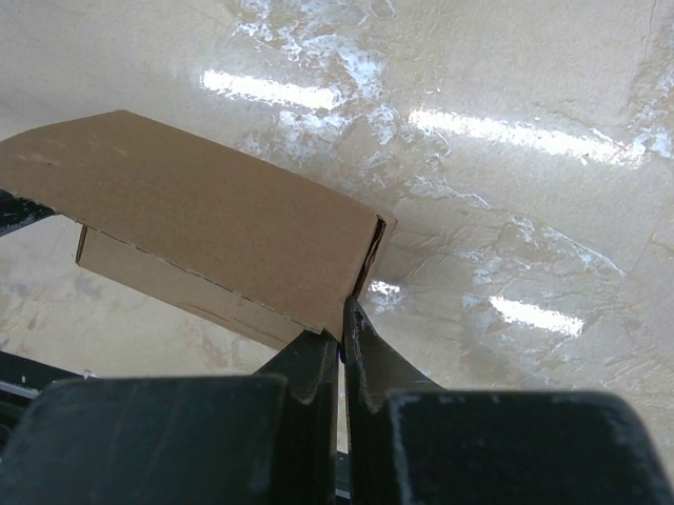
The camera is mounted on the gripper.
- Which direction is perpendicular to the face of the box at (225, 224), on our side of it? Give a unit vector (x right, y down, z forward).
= x=0.24, y=-0.70, z=-0.67
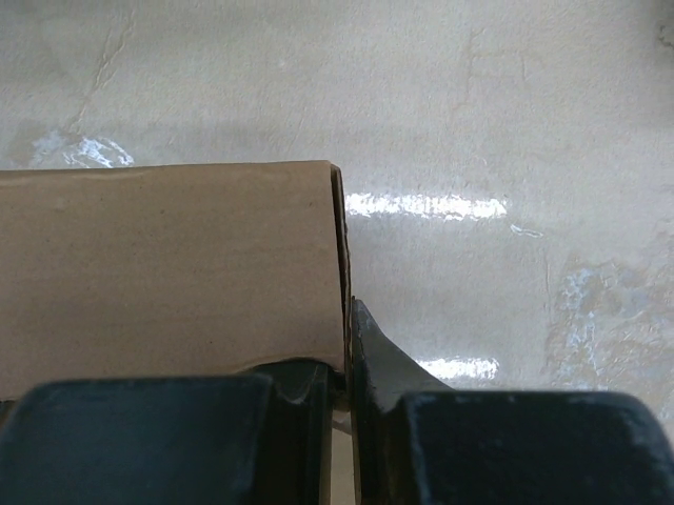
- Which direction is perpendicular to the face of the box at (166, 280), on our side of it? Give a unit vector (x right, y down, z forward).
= x=0.00, y=-0.37, z=-0.93
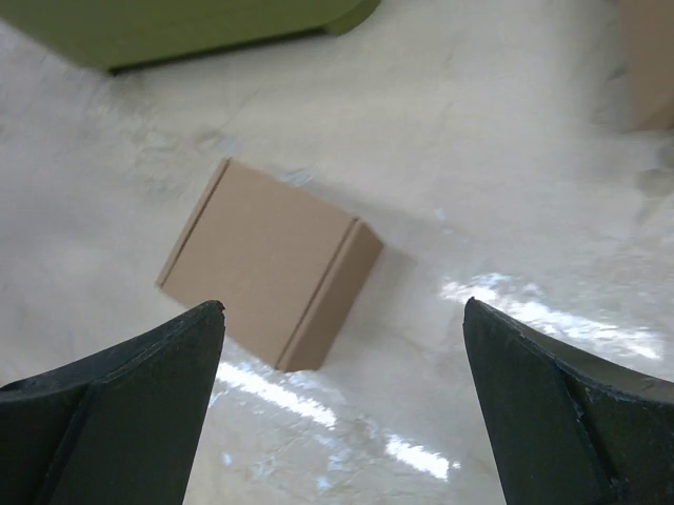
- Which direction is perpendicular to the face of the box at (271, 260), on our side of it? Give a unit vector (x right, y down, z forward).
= x=-0.32, y=-0.21, z=-0.92
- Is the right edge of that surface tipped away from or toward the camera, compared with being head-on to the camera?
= Toward.
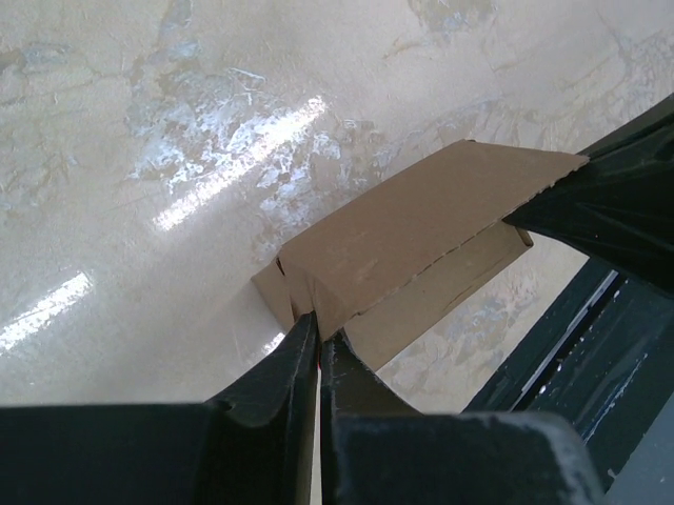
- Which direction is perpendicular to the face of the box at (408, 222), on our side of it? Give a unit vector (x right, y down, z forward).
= x=-0.28, y=-0.82, z=-0.50
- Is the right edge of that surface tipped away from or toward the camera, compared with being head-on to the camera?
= Toward.
